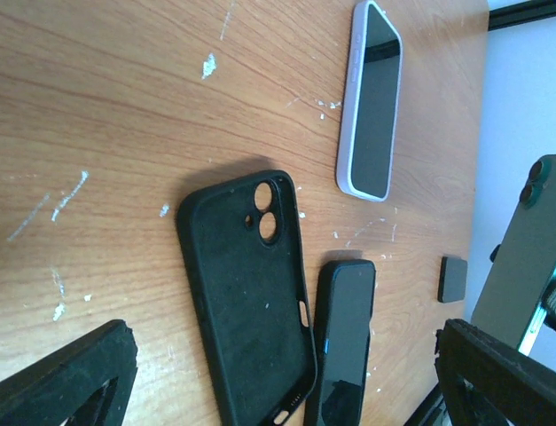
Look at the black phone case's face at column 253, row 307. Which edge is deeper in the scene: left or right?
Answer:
right
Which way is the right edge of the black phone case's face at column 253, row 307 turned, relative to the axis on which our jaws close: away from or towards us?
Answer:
away
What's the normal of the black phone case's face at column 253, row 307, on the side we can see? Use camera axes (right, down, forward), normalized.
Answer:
x=0.78, y=0.05, z=-0.63
